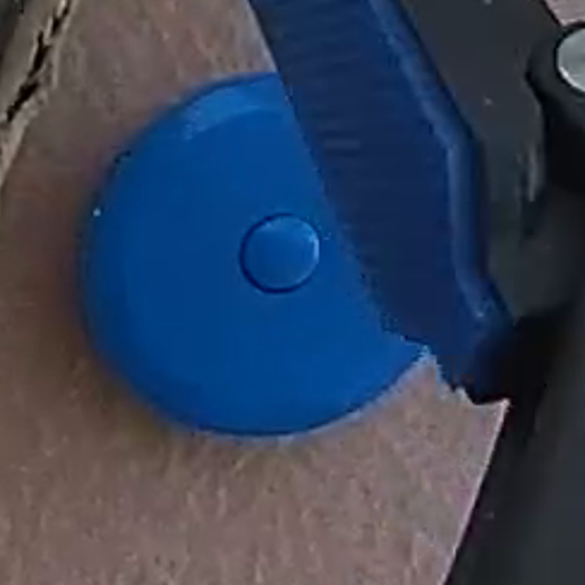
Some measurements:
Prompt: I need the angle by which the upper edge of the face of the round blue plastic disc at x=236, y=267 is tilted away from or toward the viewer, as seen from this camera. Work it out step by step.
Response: Normal (right, down, forward): [0.21, 0.03, -0.98]
Result: 1 degree toward the viewer

